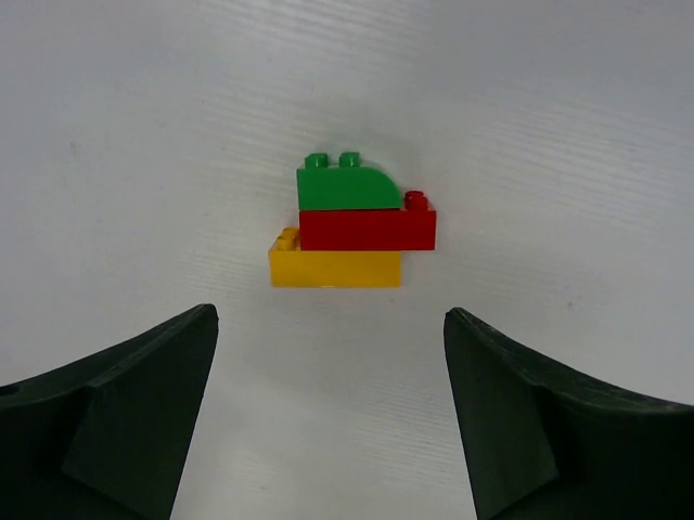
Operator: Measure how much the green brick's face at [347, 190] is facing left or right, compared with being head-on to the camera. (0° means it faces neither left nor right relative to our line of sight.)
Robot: 1° left
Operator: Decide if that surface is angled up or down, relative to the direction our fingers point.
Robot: up
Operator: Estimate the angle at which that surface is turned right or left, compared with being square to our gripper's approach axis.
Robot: 2° left
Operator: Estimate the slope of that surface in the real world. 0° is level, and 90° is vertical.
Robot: 1°
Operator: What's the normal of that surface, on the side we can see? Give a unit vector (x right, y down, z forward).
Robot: (-0.02, 0.29, -0.96)
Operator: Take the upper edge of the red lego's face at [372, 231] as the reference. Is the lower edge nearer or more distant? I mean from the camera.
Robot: more distant
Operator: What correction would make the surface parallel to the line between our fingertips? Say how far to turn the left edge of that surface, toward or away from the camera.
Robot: turn it 2° toward the camera
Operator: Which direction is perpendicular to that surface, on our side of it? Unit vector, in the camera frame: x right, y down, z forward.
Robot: (-0.02, 0.28, -0.96)
